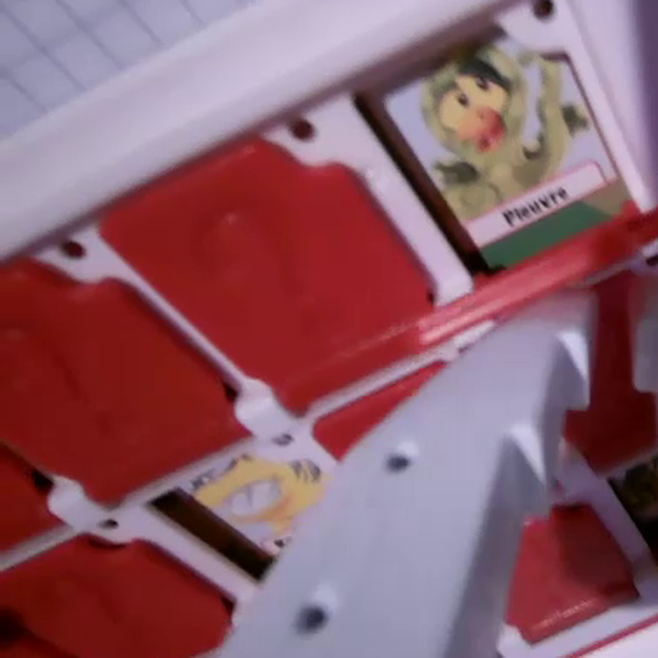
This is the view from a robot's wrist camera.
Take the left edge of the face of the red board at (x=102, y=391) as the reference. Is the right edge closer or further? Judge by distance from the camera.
Closer.

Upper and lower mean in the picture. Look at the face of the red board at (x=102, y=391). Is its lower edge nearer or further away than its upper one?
Further away.

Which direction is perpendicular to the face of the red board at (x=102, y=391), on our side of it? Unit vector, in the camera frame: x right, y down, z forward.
x=-0.09, y=0.58, z=-0.81

